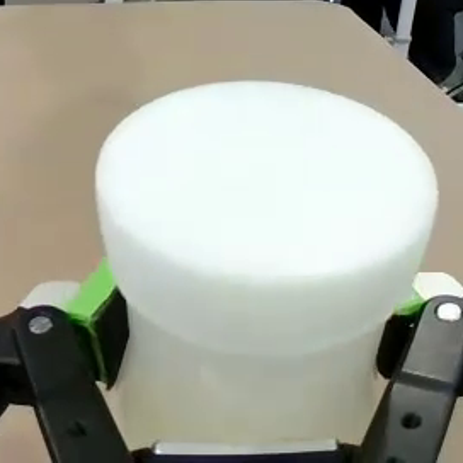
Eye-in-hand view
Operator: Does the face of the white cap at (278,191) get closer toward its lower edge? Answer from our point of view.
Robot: yes
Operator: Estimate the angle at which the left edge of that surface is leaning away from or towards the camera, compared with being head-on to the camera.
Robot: towards the camera by 3 deg
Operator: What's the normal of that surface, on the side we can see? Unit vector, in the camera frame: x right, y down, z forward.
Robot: (-0.01, -0.72, -0.69)
